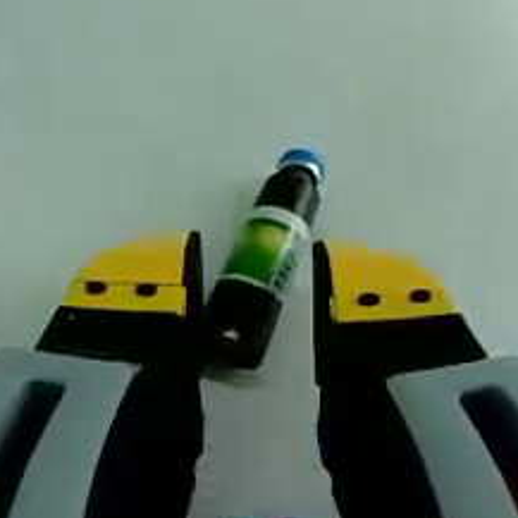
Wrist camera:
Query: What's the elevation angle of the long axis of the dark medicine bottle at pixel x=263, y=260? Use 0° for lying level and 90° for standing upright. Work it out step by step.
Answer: Ends: lower x=218, y=368; upper x=305, y=149
Axis, upper to lower (right, down, forward): x=-0.32, y=0.83, z=-0.46
Up: x=0.09, y=-0.47, z=-0.88
Result: 1°
